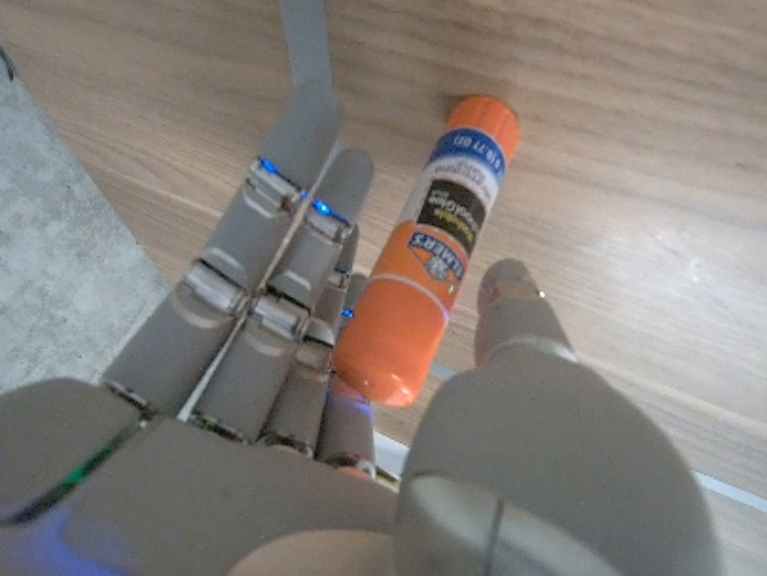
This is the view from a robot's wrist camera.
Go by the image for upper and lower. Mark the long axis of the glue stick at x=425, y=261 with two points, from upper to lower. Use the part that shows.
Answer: x=495, y=99 and x=366, y=397
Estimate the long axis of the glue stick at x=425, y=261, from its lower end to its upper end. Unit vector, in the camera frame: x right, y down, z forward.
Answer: (0.39, -0.78, 0.49)
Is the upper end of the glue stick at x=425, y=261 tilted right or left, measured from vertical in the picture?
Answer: Right
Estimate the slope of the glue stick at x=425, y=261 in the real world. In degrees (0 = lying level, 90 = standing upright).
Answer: 89°
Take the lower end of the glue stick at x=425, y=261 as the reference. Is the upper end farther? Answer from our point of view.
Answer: Yep
